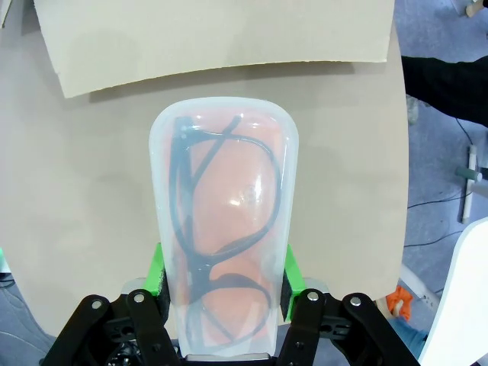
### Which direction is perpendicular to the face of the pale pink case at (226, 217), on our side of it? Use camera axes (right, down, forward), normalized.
x=0.06, y=0.21, z=-0.97

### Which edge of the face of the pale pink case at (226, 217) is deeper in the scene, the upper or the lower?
Lower.

